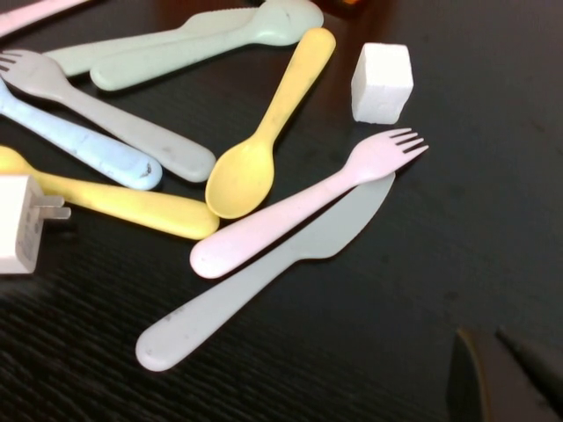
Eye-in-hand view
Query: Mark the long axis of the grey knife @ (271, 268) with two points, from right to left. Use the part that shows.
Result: (399, 181) and (138, 359)
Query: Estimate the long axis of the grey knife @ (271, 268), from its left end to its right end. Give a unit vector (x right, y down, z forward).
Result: x=0.78, y=-0.50, z=0.38
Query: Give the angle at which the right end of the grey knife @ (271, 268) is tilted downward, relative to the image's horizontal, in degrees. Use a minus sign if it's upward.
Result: -34
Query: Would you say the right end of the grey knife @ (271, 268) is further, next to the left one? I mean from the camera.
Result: Yes
